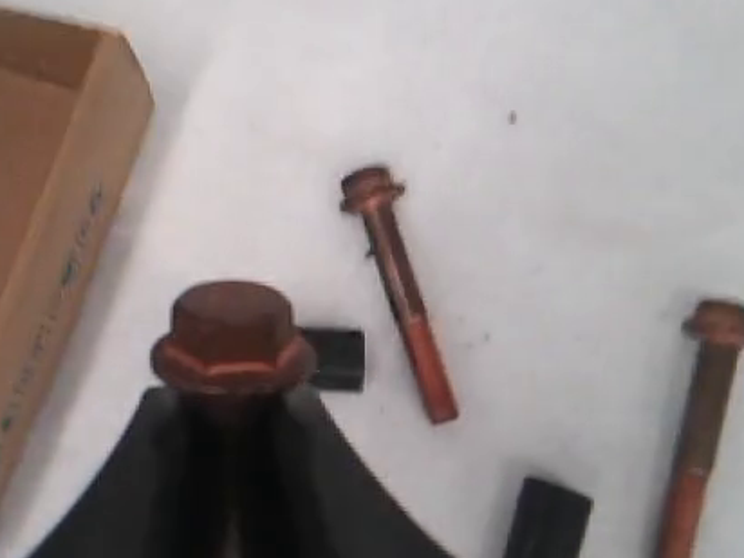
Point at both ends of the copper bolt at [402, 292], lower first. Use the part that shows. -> [446, 422] and [361, 168]
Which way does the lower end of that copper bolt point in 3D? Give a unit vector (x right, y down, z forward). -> x=0.29, y=0.94, z=-0.15
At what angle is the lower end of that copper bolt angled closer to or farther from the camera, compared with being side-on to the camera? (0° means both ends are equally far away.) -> closer by 7°
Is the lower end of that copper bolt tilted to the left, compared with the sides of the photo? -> no
